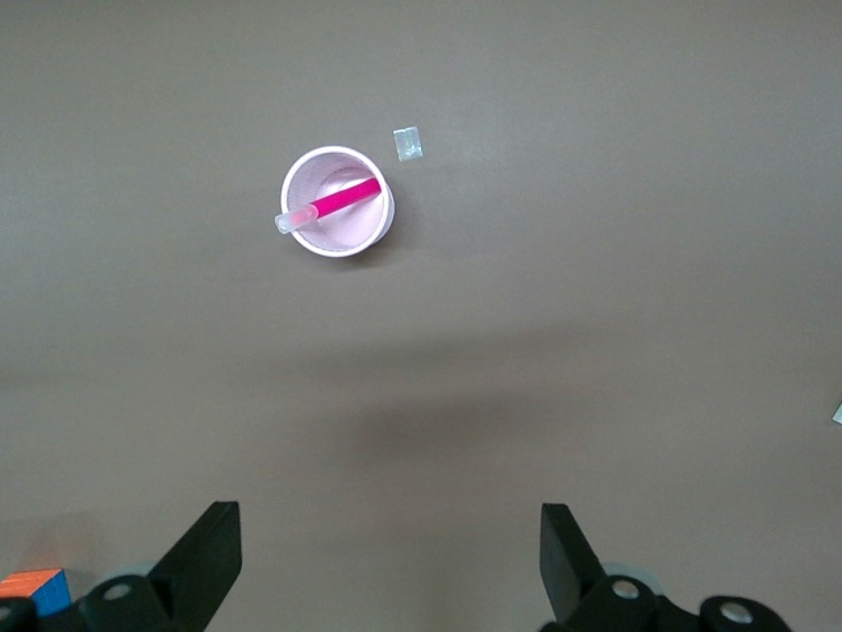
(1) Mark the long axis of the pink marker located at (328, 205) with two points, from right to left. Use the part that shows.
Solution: (379, 184) and (277, 227)
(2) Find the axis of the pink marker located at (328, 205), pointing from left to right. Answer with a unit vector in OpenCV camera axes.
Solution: [0.54, -0.44, 0.72]
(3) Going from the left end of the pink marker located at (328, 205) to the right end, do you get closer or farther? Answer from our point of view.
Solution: Farther
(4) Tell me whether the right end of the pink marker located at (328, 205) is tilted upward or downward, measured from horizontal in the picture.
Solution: Upward
